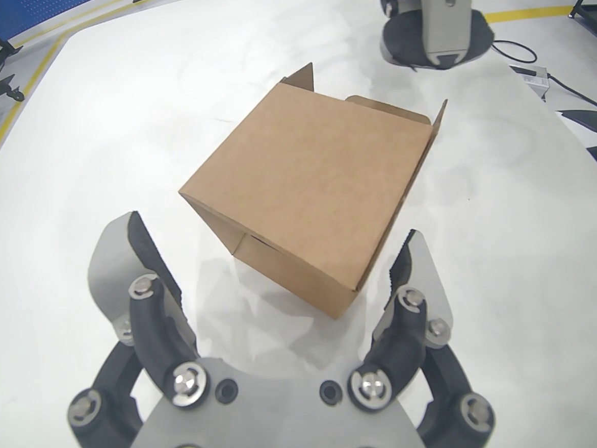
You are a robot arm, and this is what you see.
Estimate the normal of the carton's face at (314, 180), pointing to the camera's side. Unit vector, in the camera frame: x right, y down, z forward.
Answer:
(-0.07, -0.44, -0.90)
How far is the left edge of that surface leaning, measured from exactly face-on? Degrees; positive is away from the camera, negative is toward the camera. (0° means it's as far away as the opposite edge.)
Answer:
2
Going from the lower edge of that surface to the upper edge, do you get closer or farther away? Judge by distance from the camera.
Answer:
Farther away.
